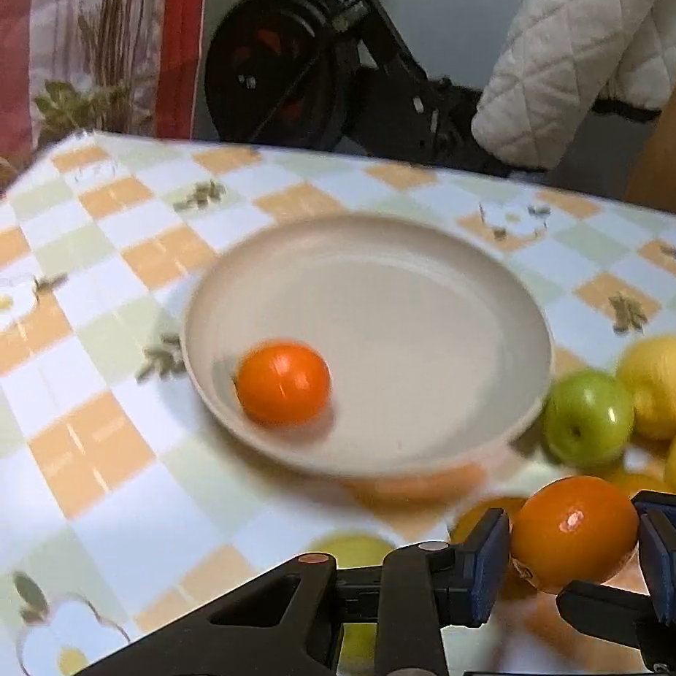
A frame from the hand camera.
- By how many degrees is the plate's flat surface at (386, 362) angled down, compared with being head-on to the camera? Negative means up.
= -43
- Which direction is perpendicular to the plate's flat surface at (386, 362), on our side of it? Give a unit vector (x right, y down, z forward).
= x=0.06, y=-0.70, z=-0.71
